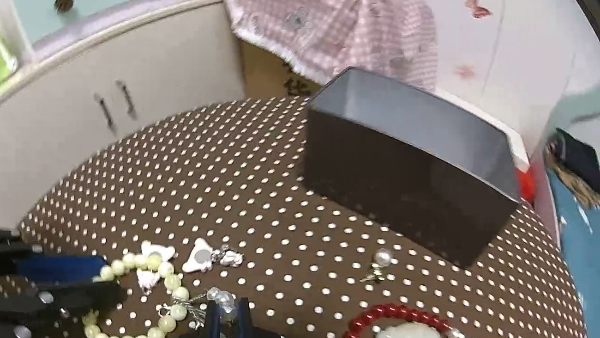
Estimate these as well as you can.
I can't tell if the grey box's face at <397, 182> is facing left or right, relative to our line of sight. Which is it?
left
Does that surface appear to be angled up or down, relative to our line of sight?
down
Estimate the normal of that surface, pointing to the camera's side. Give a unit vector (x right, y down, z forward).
(-0.47, 0.56, -0.68)
